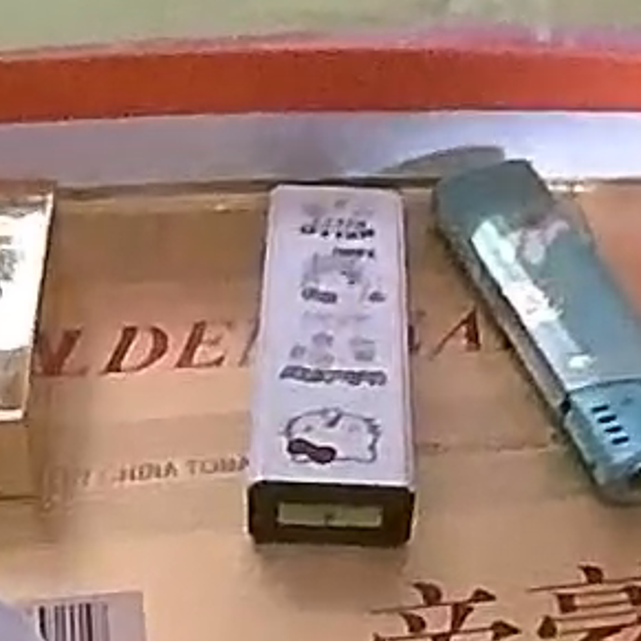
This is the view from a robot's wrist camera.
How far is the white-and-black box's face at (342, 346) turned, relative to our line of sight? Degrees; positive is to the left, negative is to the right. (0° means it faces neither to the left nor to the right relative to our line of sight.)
-6
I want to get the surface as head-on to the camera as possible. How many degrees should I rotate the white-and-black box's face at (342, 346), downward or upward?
Turn it downward by 49 degrees.
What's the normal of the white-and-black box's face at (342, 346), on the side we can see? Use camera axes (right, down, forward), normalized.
x=0.06, y=-0.76, z=-0.64
